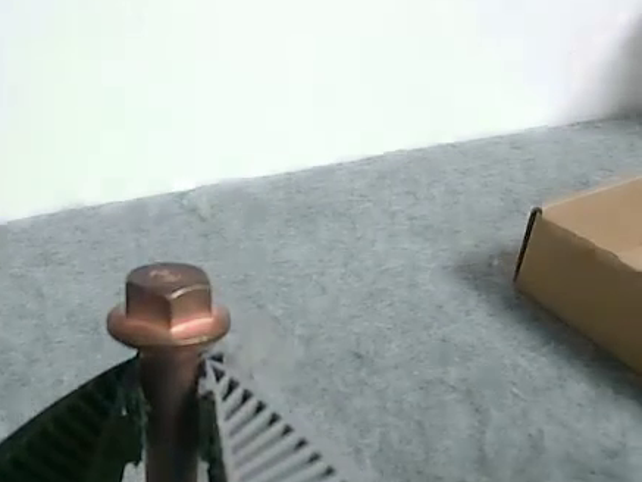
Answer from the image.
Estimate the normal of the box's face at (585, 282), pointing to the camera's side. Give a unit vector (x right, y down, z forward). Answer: [-0.85, 0.22, -0.48]
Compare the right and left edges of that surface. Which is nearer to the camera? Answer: right
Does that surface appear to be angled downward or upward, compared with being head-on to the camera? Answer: down
